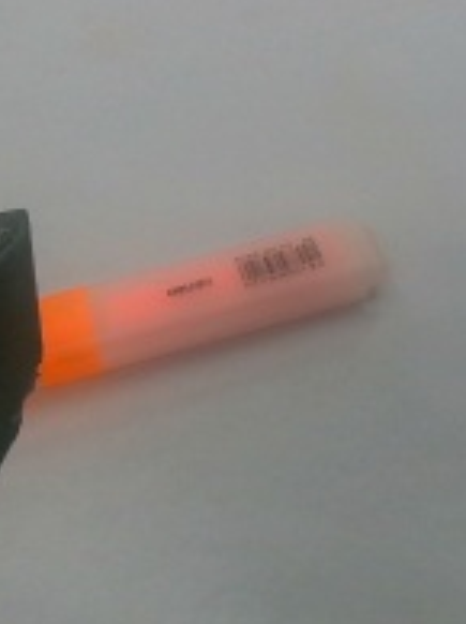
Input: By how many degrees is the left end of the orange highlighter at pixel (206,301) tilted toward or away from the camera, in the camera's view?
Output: toward by 4°
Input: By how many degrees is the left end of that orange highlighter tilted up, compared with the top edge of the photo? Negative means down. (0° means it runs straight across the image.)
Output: -15
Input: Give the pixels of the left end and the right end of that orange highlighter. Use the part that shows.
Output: (30,350) and (379,254)
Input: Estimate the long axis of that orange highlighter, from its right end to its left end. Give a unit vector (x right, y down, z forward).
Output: [-0.96, 0.26, -0.09]
